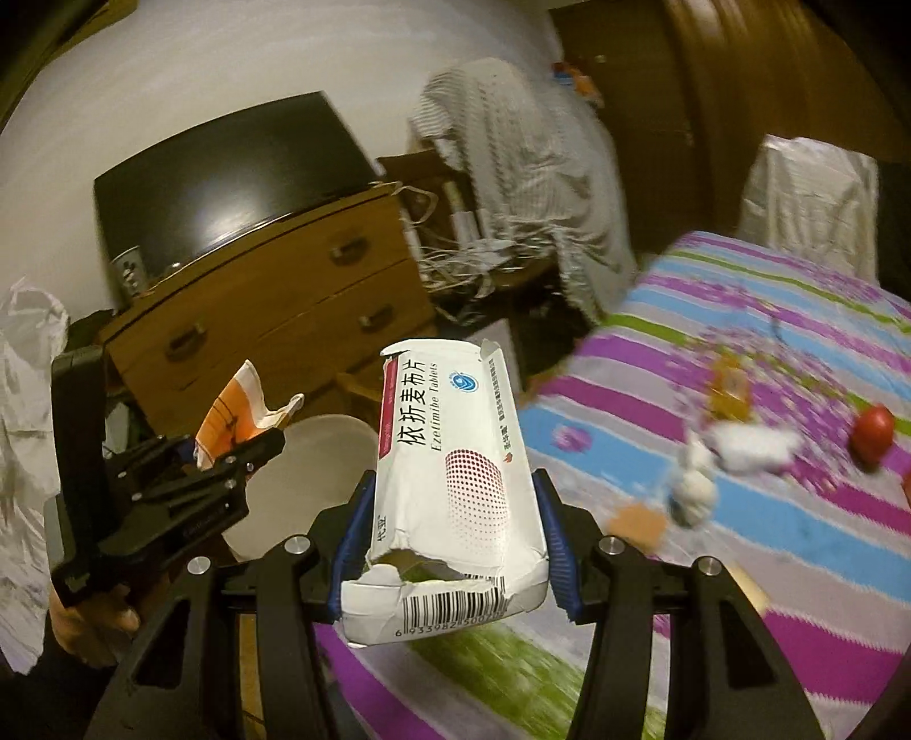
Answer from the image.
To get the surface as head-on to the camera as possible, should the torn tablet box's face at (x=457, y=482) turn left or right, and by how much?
turn it left by 19°
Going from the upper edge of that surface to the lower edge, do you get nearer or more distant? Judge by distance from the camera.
nearer
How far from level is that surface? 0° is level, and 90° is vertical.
27°
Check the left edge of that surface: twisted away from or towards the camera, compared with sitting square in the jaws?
towards
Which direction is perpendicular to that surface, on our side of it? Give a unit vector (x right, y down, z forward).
(0.28, -0.76, -0.59)
